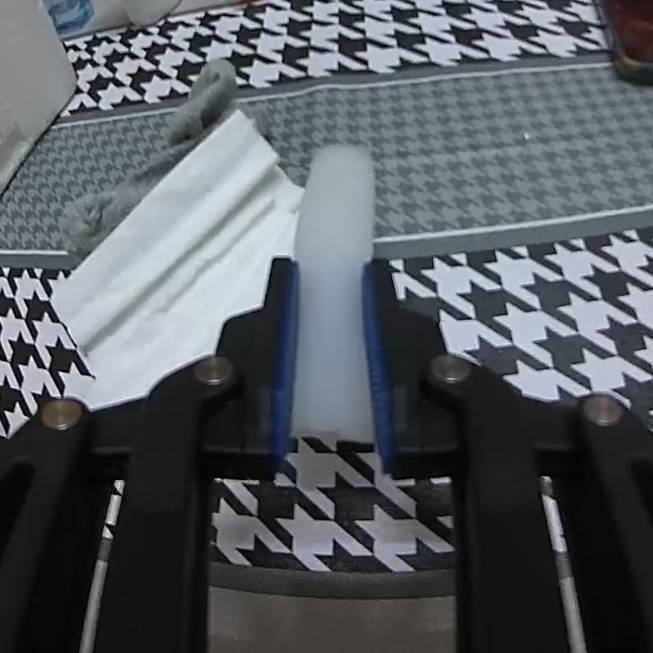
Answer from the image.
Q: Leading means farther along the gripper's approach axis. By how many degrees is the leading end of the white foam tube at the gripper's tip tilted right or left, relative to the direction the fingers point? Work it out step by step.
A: Ends: upper [341, 147]; lower [323, 439]
Axis, lower to upper (right, down, forward): x=0.05, y=-0.77, z=0.63
Fingers: x=0.00, y=-0.58, z=0.81
Result: Right by 3°
